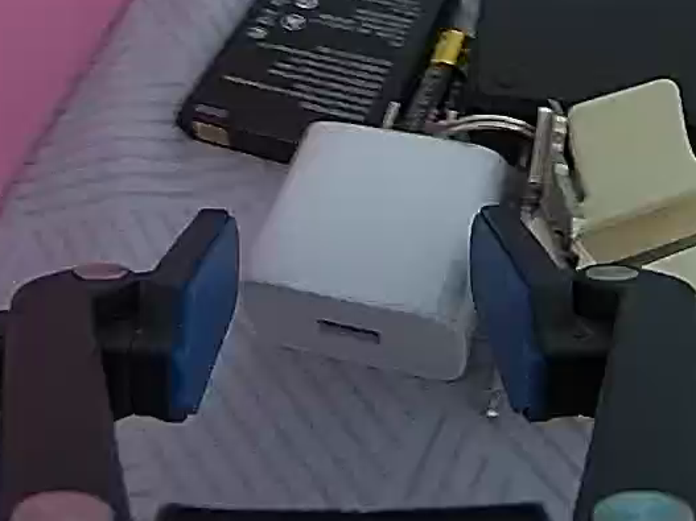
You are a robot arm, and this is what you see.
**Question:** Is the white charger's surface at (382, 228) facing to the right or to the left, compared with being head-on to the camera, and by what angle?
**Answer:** Left by 7 deg.

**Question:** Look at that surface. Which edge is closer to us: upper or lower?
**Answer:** Lower.

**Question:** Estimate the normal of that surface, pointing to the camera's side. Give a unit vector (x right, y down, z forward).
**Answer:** (-0.12, -0.52, -0.84)

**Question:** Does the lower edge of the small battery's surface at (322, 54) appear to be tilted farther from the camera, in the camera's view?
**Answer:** No.

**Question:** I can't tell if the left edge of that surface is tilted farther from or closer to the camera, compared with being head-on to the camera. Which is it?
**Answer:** Farther.

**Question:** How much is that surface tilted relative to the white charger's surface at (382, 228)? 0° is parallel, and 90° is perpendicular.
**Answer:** 2 deg.

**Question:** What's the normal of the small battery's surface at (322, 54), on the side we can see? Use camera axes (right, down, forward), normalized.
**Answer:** (-0.12, -0.55, -0.83)

